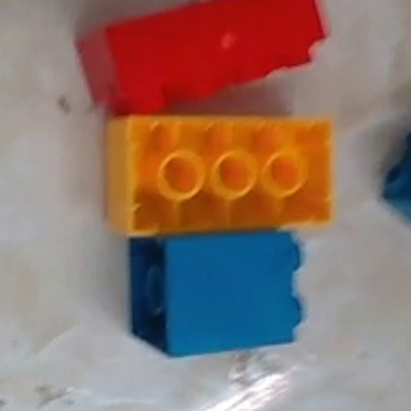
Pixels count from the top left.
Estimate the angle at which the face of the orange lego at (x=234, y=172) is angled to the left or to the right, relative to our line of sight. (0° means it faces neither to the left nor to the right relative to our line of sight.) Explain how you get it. Normal (right, down, forward): x=0.35, y=0.08, z=-0.93
Result: right by 22°
